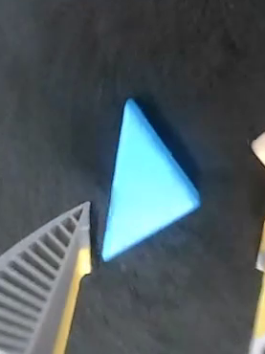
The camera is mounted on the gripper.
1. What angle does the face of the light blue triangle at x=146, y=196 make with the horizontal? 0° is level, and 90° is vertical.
2°
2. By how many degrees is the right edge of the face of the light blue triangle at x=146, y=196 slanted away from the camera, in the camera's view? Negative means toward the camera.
-5
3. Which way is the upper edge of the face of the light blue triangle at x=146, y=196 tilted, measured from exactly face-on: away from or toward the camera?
toward
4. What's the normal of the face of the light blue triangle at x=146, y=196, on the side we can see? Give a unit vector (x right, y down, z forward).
x=-0.11, y=0.34, z=-0.93
